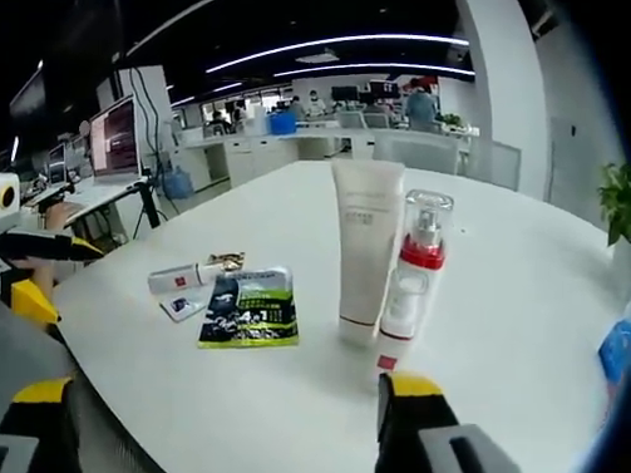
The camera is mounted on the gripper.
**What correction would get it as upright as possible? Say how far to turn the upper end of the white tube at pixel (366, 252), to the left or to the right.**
turn it 1 degree to the left

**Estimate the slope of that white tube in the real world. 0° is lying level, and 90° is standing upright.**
86 degrees

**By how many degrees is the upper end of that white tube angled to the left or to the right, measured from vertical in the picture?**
5 degrees to the right

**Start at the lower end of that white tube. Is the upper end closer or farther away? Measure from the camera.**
closer

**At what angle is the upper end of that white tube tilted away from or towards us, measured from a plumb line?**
4 degrees away from us

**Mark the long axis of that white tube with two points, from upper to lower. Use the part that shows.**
(369, 160) and (353, 343)

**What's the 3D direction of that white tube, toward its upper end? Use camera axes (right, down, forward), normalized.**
[-0.01, -0.92, -0.40]

